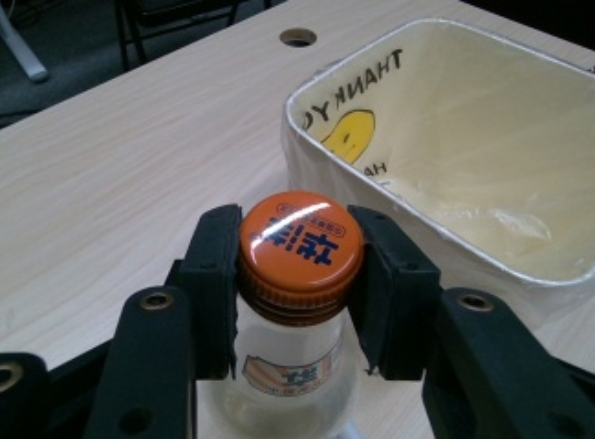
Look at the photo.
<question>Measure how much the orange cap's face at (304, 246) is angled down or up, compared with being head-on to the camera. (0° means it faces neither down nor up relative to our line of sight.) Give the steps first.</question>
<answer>Normal (right, down, forward): [0.06, -0.67, -0.74]
Result: up by 38°</answer>
